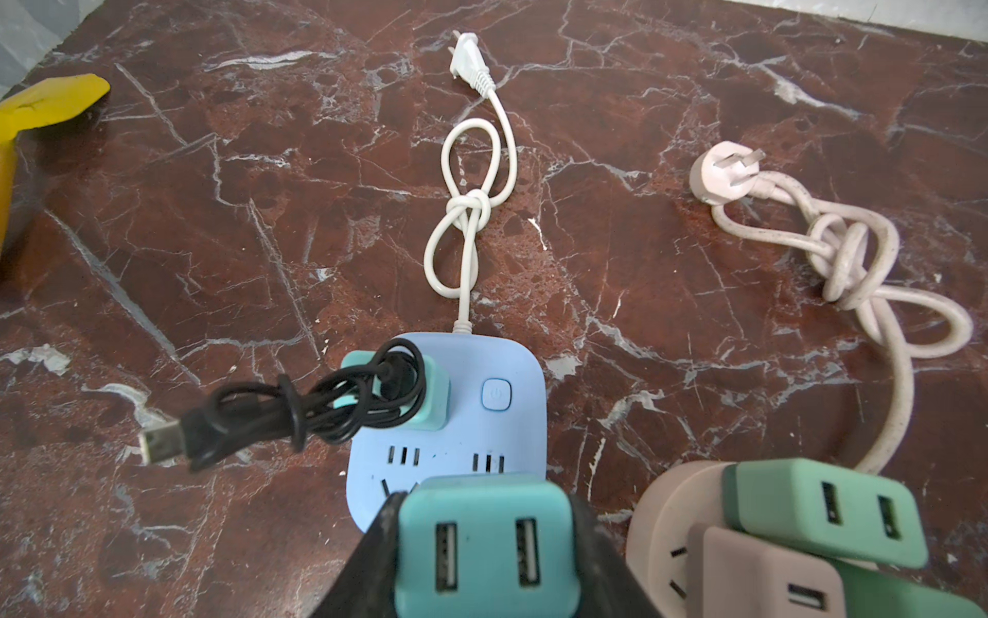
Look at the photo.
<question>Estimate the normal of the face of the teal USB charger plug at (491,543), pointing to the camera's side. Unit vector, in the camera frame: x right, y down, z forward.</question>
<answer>(0.07, -0.37, -0.93)</answer>
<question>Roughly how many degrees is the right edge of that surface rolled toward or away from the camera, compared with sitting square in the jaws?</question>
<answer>Away by 1 degree.</answer>
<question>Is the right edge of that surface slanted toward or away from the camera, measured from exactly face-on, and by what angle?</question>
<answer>Away by 3 degrees.</answer>
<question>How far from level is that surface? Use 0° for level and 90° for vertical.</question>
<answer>4 degrees.</answer>
